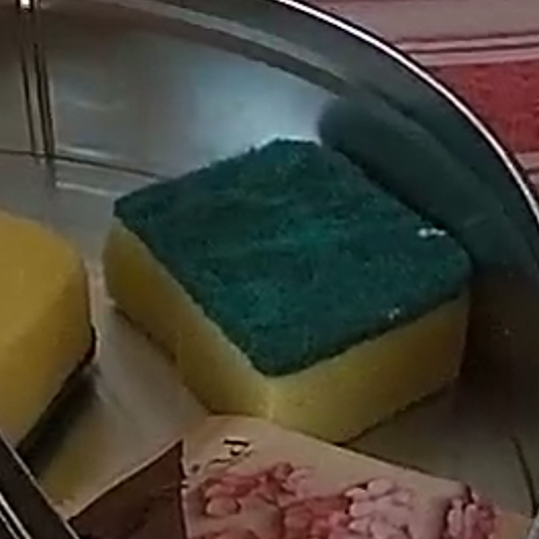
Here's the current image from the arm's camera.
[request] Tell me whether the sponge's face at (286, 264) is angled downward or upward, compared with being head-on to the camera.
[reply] Up
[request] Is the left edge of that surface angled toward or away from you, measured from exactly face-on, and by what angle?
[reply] 4° away
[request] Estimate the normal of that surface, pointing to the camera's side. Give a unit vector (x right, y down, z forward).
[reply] x=-0.05, y=-0.76, z=-0.65
